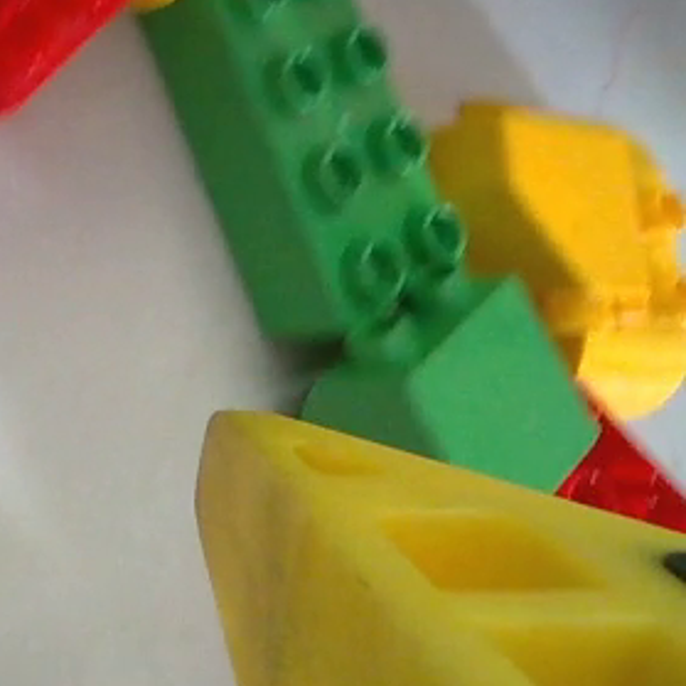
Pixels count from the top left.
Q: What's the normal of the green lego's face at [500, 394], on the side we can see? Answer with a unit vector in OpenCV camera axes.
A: x=0.70, y=-0.07, z=-0.71
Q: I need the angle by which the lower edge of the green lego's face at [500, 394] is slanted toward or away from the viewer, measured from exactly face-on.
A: toward the viewer by 4°
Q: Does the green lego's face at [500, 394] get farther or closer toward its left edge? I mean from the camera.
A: closer
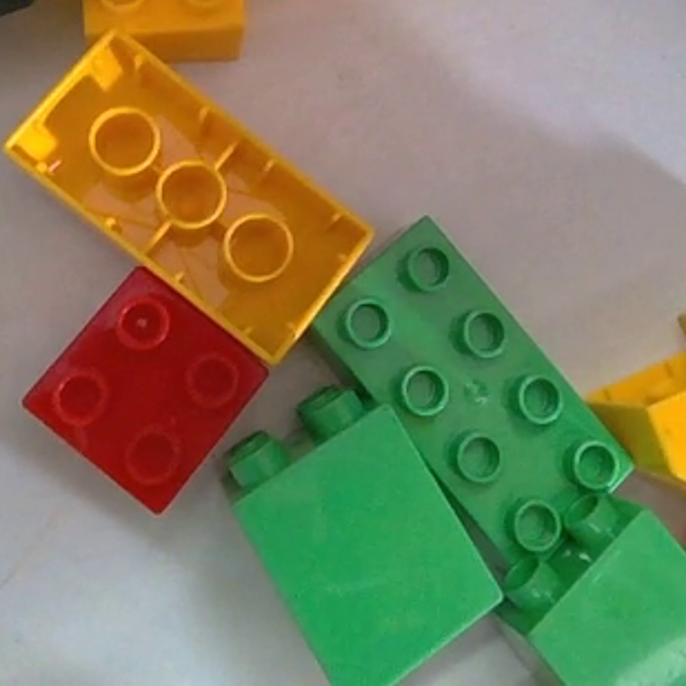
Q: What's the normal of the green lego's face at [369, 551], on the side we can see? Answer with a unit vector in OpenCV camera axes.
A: x=0.17, y=-0.03, z=-0.98
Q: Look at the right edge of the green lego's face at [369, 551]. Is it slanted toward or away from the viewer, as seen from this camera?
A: away from the viewer
